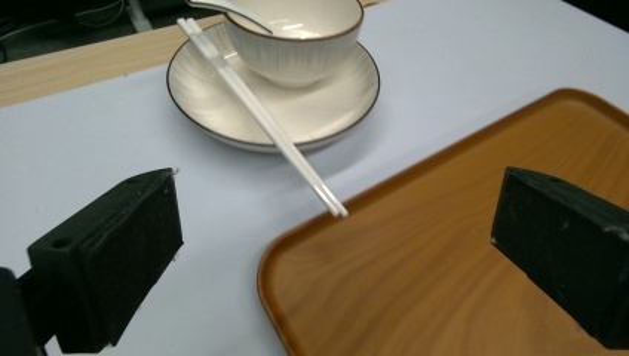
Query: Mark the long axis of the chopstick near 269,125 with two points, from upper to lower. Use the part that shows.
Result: 181,17 and 344,218
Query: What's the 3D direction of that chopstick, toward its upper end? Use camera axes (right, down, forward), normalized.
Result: [-0.57, -0.70, 0.42]
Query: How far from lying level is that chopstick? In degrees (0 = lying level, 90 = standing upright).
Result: 2°
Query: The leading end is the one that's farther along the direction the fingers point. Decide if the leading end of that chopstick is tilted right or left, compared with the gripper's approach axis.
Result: left
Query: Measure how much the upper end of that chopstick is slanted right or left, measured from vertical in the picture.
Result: 39° left
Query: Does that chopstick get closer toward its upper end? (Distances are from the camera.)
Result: no
